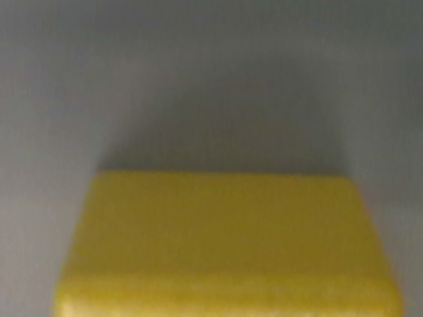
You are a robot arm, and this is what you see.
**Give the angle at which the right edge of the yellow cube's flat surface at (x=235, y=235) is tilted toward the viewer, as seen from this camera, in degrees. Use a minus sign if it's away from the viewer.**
-3

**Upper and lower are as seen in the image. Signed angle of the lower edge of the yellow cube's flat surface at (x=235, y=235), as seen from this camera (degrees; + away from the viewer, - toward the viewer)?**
-68

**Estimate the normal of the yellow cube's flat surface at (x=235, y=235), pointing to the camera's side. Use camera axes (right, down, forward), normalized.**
[0.01, -0.95, -0.30]

